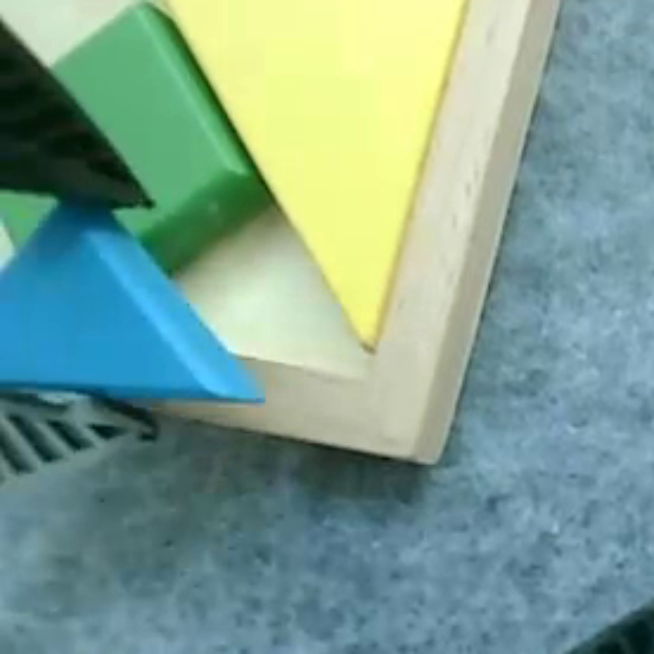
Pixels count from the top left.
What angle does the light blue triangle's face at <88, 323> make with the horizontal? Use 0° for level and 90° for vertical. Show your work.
Normal (right, down, forward): [-0.48, -0.21, -0.85]
Up: [-0.51, -0.24, -0.83]
Result: 2°
